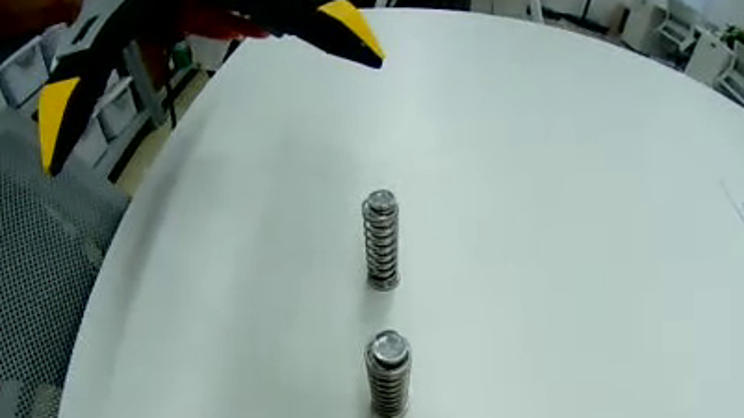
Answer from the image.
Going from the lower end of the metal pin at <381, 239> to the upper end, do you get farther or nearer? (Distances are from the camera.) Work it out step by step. Ends: upper <380, 190>; lower <382, 289>
Axis, lower to upper (right, down, forward): (-0.04, -0.72, -0.69)
Result: nearer
